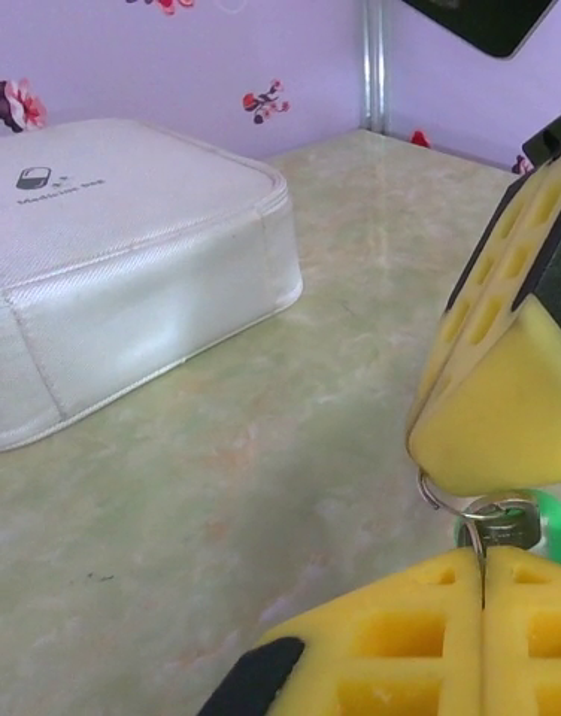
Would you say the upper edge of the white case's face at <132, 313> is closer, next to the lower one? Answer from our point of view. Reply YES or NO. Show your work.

Normal (right, down, forward): [0.65, 0.40, -0.65]
Result: YES

